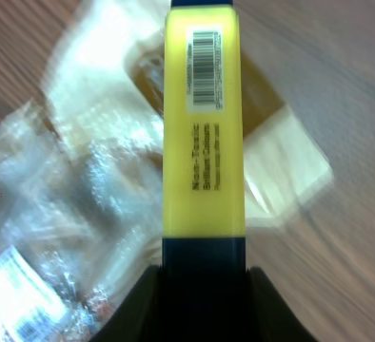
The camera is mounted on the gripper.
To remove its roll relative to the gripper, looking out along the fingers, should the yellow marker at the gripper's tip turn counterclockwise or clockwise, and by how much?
turn it 1° counterclockwise
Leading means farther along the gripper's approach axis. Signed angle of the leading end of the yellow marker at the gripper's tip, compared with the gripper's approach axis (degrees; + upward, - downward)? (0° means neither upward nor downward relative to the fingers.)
54
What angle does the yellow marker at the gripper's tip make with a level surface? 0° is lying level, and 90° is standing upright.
17°
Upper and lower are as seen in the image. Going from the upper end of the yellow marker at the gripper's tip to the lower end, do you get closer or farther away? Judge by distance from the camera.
closer
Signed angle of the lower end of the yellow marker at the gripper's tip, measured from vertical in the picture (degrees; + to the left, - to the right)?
1
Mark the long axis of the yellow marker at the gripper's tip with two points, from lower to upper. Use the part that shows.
(x=202, y=237) and (x=207, y=6)
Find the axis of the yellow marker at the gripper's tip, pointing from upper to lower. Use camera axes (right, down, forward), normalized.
[-0.03, 0.98, -0.19]
